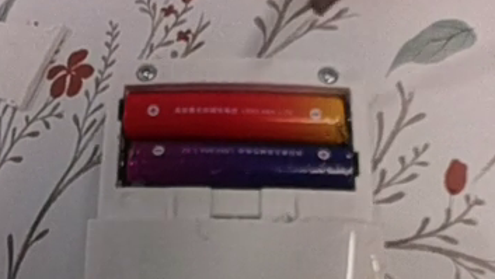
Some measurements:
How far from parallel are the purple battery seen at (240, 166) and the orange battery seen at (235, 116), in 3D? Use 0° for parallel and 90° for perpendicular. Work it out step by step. Ends: left (125, 163); right (355, 173)
Axis, right to left (right, down, forward): [-1.00, -0.04, 0.00]
Other ends: right (349, 121); left (122, 117)
Other axis, left to right: [1.00, 0.02, 0.03]
Result: 2 deg
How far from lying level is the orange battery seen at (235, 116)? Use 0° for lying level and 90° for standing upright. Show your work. Ends: left (122, 117); right (349, 121)
Axis, right to left (right, down, forward): [-1.00, -0.02, -0.03]
Up: [-0.12, -0.37, -0.92]
Result: 9 deg
